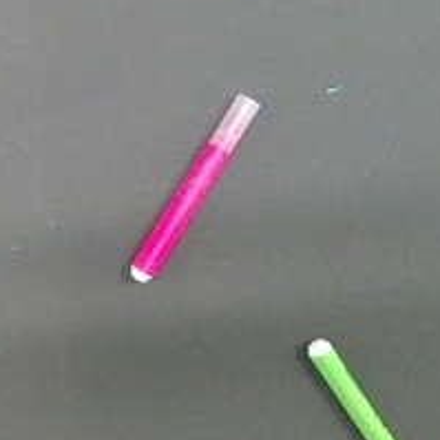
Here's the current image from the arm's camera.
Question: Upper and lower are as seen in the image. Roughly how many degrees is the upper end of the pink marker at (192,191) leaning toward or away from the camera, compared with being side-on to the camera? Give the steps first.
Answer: Ends: upper (251,98); lower (136,280)
Axis, lower to upper (right, down, forward): [0.52, -0.85, 0.02]
Result: 2° away

